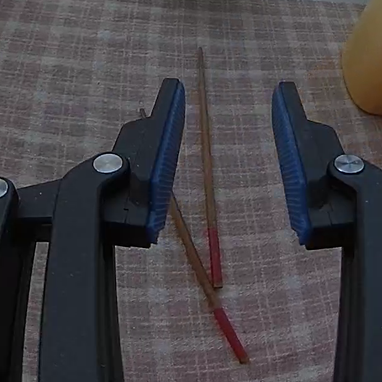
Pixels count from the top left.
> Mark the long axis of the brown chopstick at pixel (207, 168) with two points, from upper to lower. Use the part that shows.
(199, 47) and (217, 288)
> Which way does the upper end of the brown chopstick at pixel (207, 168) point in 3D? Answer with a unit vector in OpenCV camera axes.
x=-0.04, y=-0.95, z=0.30
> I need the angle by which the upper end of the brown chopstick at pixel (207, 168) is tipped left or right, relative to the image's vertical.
4° left
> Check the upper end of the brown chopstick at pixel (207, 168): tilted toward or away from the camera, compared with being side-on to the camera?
away
